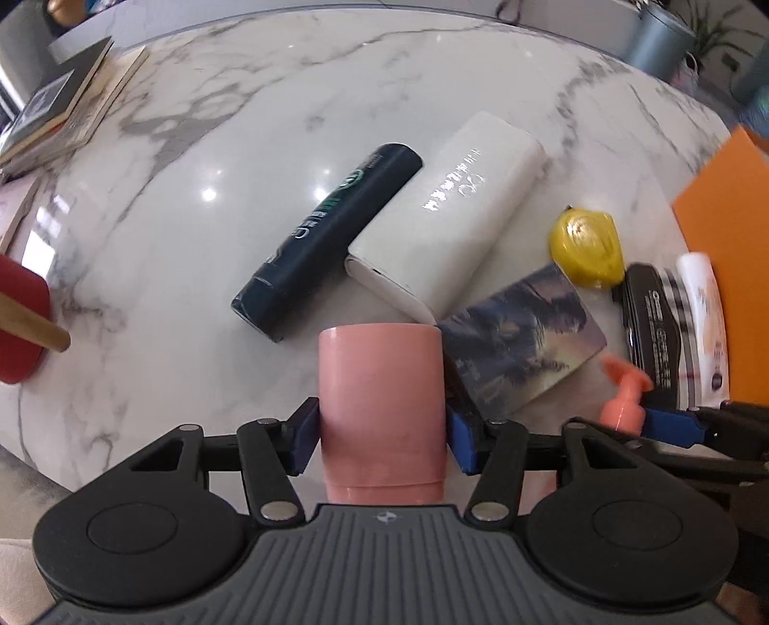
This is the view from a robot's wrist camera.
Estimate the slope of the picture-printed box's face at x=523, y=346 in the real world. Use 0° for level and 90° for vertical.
1 degree.

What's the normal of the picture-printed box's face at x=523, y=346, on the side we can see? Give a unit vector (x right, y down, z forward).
[0.01, -0.34, -0.94]

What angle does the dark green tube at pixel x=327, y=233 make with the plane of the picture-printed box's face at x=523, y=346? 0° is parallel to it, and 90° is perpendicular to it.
2 degrees.

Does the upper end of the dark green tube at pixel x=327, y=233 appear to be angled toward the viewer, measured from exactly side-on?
No.

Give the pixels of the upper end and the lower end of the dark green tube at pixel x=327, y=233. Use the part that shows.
x=409, y=146 and x=251, y=326

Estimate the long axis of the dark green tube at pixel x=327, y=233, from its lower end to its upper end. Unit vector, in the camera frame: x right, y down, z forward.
[0.57, -0.78, 0.26]

